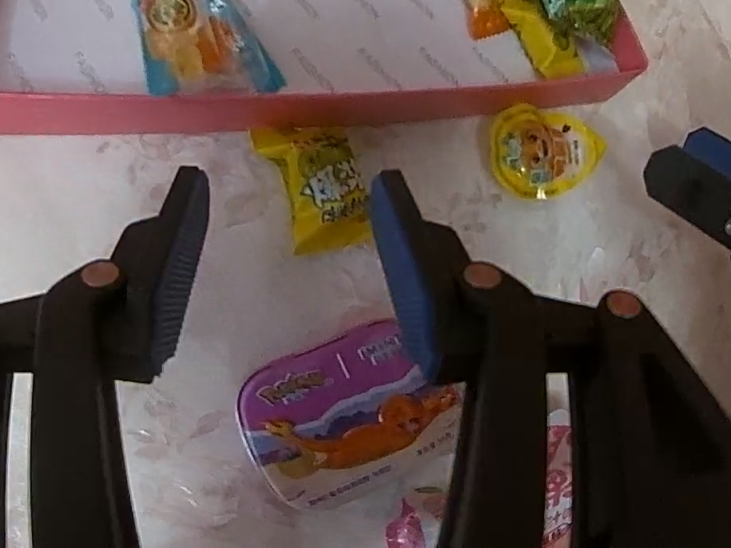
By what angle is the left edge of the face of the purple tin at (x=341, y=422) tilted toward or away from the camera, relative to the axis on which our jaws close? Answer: 9° toward
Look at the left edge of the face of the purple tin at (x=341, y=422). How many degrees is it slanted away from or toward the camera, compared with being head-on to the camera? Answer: 16° toward
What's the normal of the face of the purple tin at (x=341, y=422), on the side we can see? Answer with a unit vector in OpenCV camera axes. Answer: (0.32, -0.11, -0.94)
